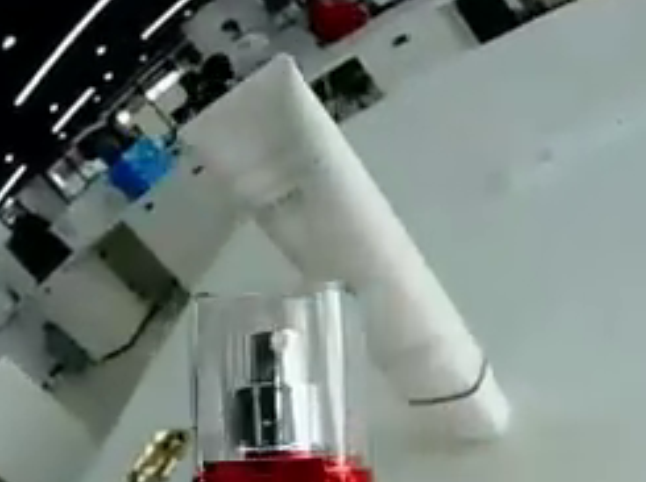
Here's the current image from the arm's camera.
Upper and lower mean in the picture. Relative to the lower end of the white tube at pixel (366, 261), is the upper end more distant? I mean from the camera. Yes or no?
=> no
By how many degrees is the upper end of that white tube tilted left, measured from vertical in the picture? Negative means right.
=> 37
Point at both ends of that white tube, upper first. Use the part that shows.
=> (230, 90) and (490, 440)
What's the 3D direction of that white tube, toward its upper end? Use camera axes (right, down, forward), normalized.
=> (-0.59, -0.76, -0.28)
